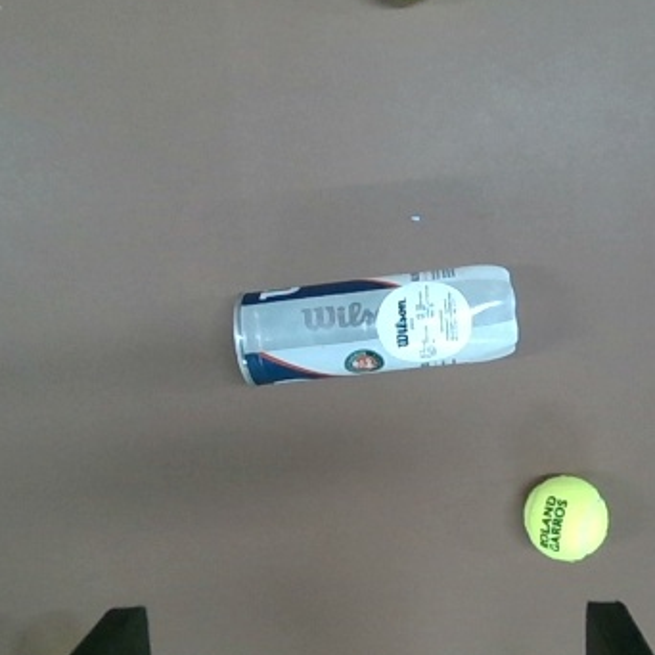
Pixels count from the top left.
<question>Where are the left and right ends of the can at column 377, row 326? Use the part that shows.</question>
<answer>column 235, row 343 and column 516, row 310</answer>
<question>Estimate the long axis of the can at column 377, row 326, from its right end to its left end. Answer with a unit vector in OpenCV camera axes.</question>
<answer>x=-0.99, y=0.12, z=0.11</answer>
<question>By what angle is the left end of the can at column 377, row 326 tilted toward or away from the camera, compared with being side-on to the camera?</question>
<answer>away by 3 degrees</answer>
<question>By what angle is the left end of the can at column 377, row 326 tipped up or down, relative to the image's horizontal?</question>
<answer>down by 7 degrees</answer>
